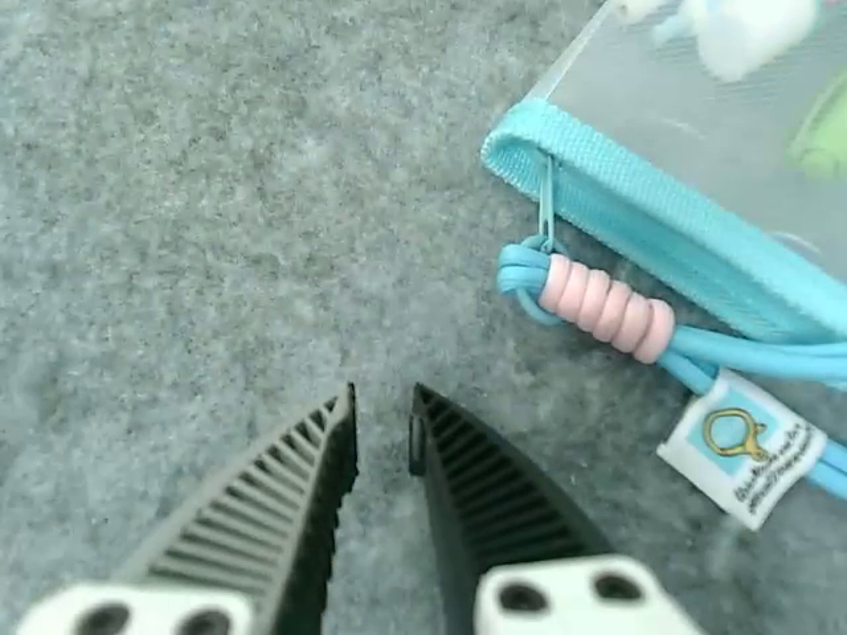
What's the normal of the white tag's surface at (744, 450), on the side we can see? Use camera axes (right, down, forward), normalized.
(-0.09, -0.21, -0.97)
